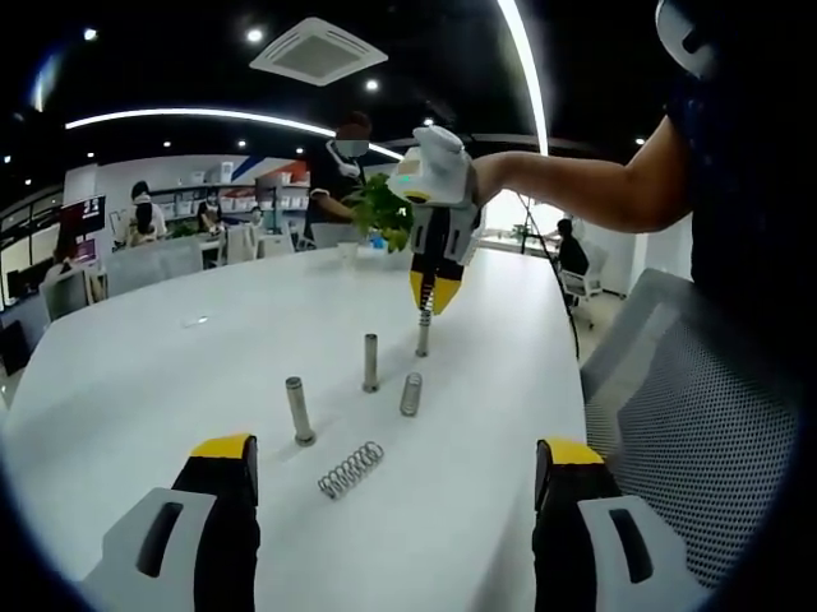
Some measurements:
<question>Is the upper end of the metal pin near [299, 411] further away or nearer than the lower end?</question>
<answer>nearer</answer>
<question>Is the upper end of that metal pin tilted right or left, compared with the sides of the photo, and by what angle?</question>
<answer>12° left</answer>
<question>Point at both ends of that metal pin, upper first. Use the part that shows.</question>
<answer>[292, 377] and [307, 446]</answer>
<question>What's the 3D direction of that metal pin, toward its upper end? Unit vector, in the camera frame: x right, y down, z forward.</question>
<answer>(0.07, -0.94, -0.34)</answer>
